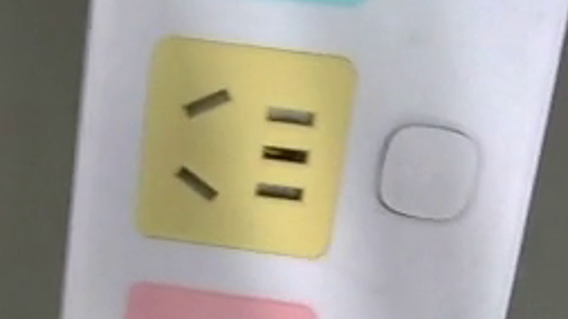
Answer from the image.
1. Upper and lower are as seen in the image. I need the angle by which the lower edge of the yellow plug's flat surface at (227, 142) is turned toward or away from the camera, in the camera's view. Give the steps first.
Normal (right, down, forward): (0.02, 0.03, -1.00)
Result: 1 degree away
